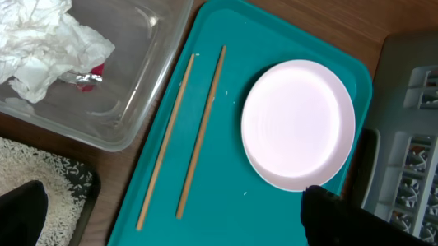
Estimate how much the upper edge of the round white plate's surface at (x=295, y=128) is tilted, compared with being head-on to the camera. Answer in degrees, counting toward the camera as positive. 6
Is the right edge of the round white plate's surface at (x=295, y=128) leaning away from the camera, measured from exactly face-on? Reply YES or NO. YES
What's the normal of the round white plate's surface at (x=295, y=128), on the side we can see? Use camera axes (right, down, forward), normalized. [0.37, 0.07, -0.93]
